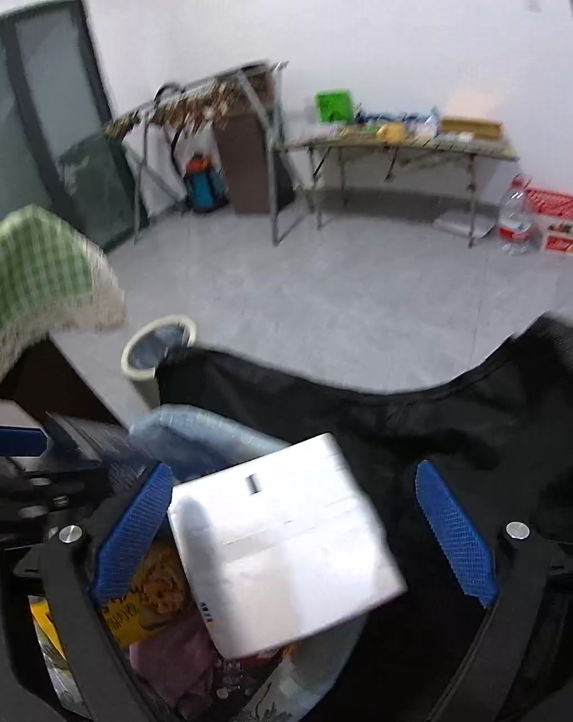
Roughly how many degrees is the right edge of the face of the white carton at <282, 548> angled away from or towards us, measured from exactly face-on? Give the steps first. Normal (right, down, forward): [-0.08, -0.60, -0.80]
Result: 5 deg towards
